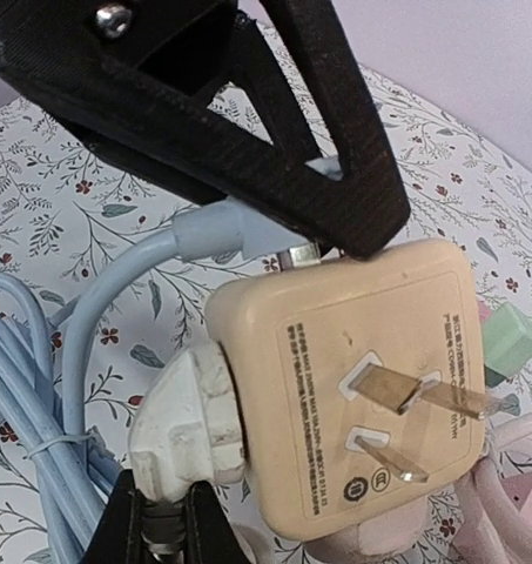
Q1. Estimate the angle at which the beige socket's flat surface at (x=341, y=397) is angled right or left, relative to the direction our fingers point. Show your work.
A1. Normal (right, down, forward): x=0.17, y=0.00, z=-0.98
Fingers: x=-0.25, y=-0.42, z=0.87
Result: 6 deg left.

